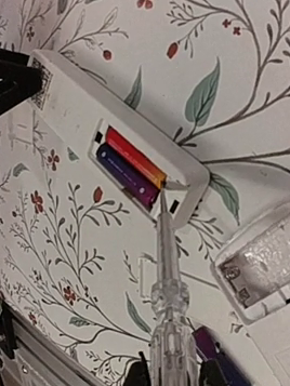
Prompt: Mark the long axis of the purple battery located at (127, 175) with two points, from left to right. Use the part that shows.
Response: (97, 148) and (157, 202)

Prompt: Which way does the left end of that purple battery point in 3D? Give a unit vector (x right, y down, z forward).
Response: (-0.64, -0.58, 0.50)

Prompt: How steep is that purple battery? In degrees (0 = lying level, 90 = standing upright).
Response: 1°

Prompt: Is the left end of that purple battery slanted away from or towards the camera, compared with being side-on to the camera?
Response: Away from the camera

